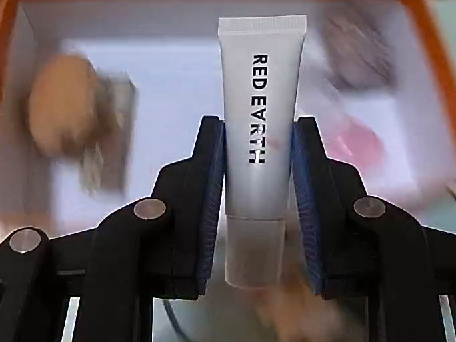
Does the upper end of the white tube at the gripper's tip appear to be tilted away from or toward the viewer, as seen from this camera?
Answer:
toward
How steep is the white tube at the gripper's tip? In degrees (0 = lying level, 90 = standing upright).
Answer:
30°
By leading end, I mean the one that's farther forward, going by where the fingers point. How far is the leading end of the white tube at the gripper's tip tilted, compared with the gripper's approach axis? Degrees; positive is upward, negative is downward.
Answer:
70
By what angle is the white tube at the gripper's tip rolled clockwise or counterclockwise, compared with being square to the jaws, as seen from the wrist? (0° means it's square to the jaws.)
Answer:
1° CW
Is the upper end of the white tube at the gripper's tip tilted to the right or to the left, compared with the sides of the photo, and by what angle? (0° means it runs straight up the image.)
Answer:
1° right
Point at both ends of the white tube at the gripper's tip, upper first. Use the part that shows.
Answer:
(x=262, y=14) and (x=255, y=287)
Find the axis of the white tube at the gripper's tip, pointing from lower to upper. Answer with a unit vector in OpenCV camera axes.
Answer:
(0.02, -0.96, -0.27)
